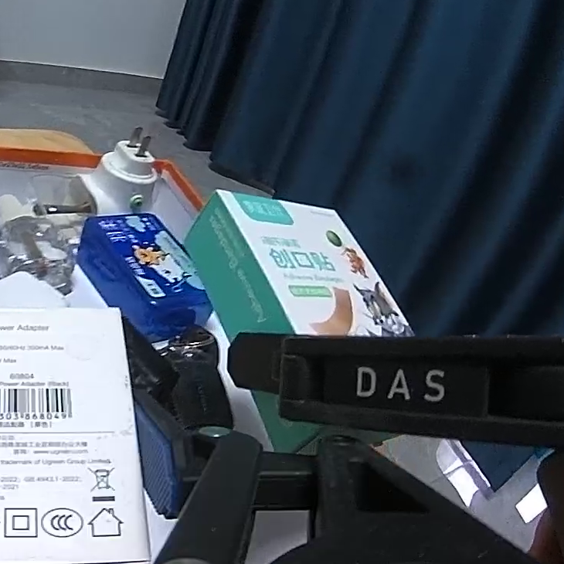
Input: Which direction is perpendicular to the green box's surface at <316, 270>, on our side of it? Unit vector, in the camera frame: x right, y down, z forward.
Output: (0.53, -0.66, -0.53)
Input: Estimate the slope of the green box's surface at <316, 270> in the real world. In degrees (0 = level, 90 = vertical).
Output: 9 deg
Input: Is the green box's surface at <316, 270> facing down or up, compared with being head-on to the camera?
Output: up
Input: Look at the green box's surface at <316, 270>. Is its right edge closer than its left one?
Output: no
